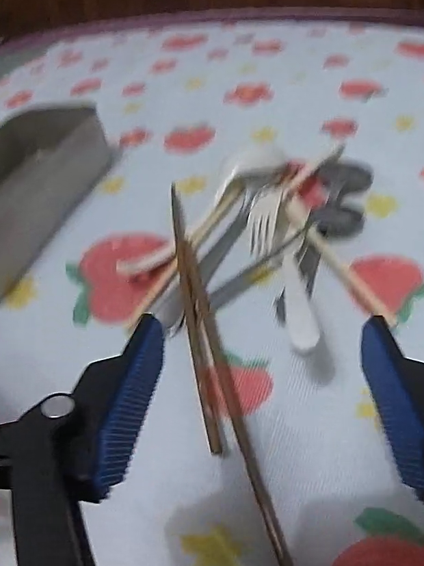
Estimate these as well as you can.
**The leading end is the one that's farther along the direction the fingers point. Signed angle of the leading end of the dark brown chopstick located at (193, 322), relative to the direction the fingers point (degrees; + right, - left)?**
-15

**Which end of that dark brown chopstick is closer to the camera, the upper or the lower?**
Lower

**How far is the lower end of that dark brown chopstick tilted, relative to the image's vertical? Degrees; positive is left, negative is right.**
-9

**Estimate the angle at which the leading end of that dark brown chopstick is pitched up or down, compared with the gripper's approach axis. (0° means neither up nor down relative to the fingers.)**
25 degrees up

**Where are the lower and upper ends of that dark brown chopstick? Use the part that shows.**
(217, 455) and (174, 187)

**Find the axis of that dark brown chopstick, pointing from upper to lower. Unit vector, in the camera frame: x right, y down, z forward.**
x=0.15, y=0.73, z=-0.67

